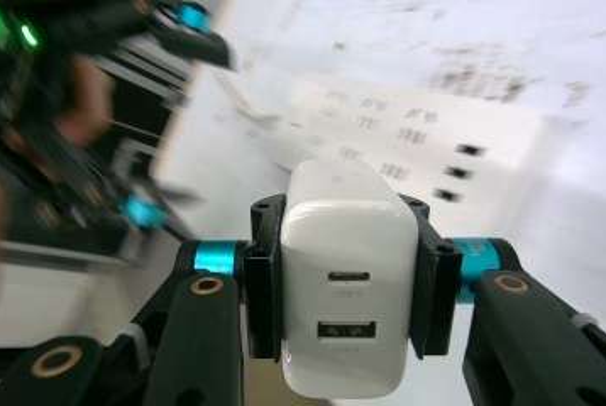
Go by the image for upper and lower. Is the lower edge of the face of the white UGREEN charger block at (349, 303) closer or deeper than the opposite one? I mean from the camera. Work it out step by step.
Normal (right, down, forward): (0.00, 0.26, -0.96)
Result: deeper
